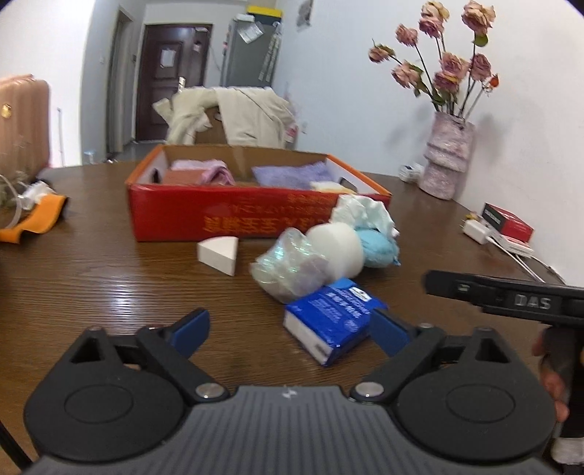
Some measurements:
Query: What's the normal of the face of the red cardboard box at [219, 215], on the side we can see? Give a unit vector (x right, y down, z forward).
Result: (0.28, 0.55, -0.79)
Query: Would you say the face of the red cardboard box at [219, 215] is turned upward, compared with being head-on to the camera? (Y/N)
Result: N
